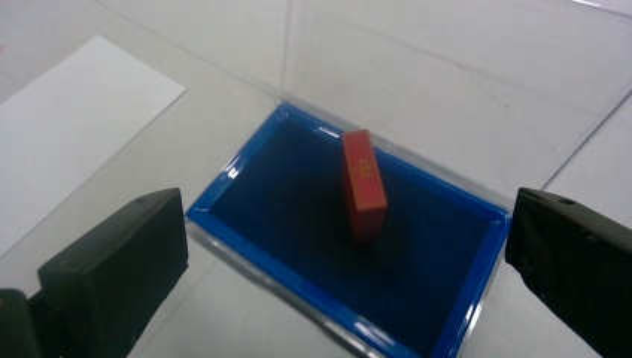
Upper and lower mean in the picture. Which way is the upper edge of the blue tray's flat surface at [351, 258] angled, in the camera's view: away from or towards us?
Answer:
Away.
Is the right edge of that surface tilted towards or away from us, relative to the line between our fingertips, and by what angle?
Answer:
Towards by 4 deg.
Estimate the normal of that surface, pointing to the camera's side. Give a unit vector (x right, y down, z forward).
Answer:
x=-0.06, y=-0.45, z=-0.89
